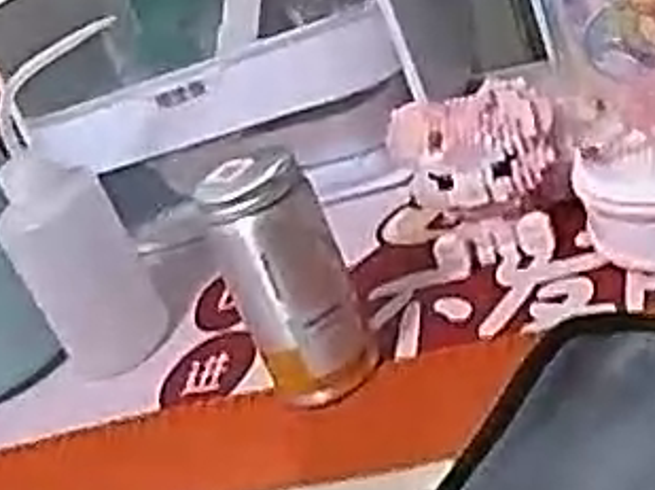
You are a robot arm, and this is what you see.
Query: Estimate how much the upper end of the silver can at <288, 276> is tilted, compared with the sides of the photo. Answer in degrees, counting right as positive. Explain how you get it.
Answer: Ends: upper <242, 153>; lower <337, 398>
Result: -21
